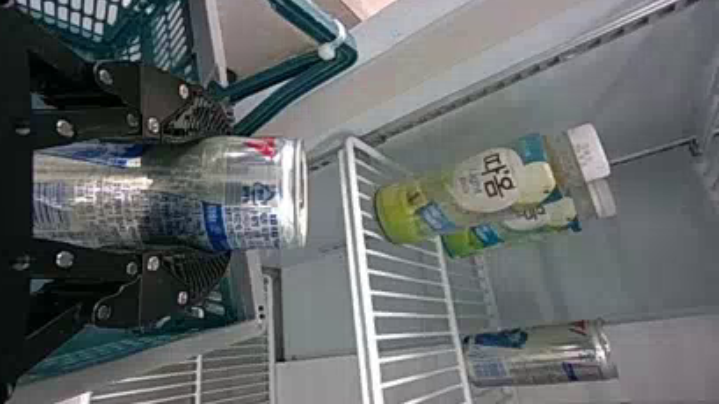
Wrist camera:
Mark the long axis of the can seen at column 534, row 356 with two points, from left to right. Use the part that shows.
column 466, row 363 and column 611, row 348
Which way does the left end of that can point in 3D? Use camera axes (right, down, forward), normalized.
x=-0.84, y=0.29, z=0.47
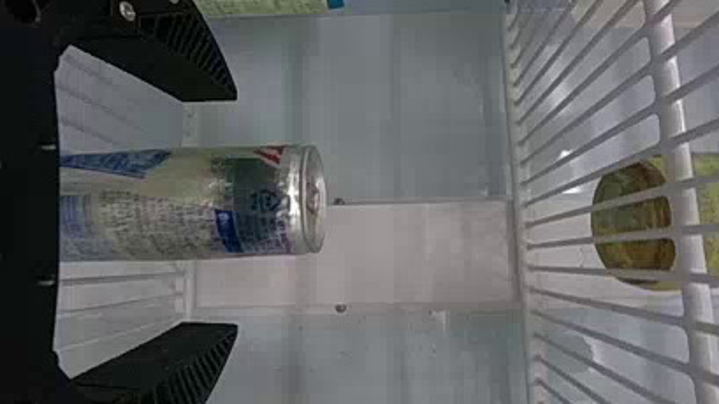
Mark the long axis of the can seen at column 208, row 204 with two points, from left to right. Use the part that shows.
column 57, row 206 and column 326, row 202
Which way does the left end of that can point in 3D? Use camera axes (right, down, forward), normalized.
x=-1.00, y=0.01, z=0.02
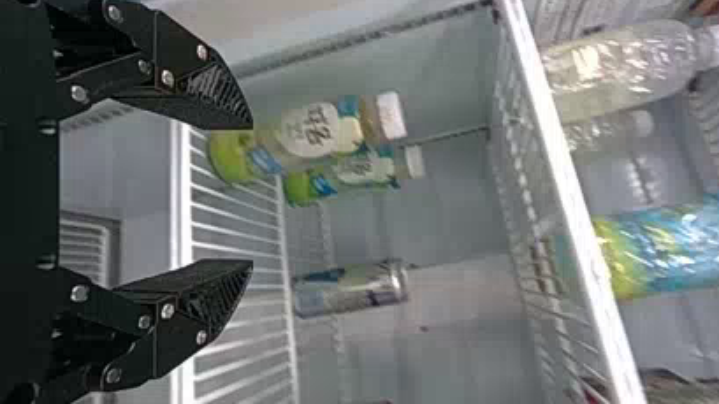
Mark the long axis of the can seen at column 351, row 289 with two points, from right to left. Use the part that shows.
column 407, row 280 and column 293, row 298
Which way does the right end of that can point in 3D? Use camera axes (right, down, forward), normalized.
x=0.96, y=-0.18, z=-0.21
